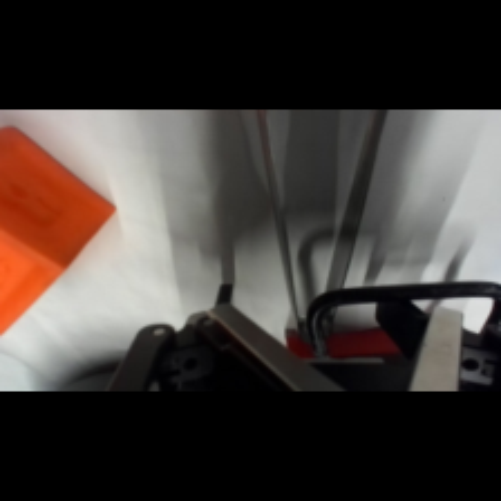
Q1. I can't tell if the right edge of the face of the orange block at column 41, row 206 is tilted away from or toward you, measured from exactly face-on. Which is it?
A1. Away from me

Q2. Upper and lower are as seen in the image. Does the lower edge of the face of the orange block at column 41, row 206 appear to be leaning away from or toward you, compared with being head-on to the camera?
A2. Toward me

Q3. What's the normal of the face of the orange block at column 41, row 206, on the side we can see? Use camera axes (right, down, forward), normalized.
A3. [0.76, -0.54, -0.34]

